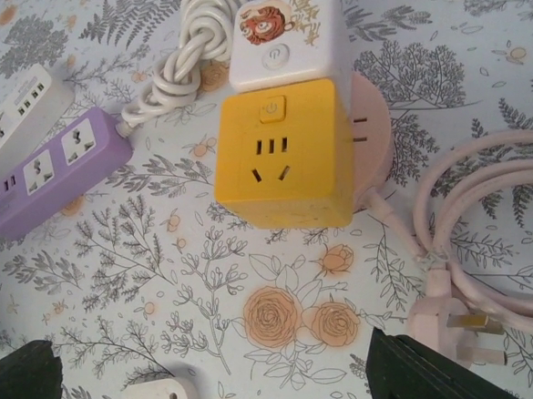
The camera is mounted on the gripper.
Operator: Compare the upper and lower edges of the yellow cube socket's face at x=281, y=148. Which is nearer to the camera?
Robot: Lower
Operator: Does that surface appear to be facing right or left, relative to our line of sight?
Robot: Left
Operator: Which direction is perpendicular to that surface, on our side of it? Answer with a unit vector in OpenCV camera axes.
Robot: x=-0.33, y=-0.27, z=-0.91
